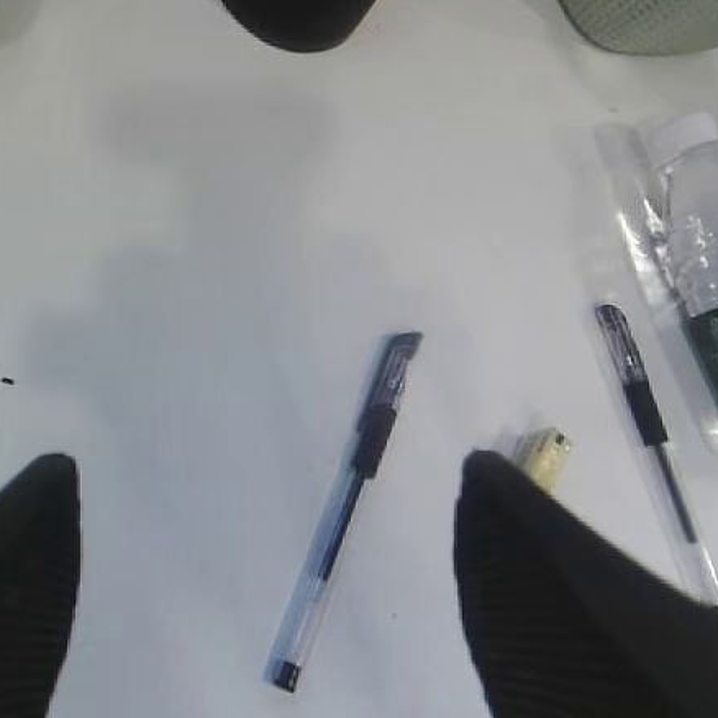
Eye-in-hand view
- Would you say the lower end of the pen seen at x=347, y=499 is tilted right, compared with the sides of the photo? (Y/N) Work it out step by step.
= Ends: lower x=277, y=686; upper x=411, y=330
Result: N
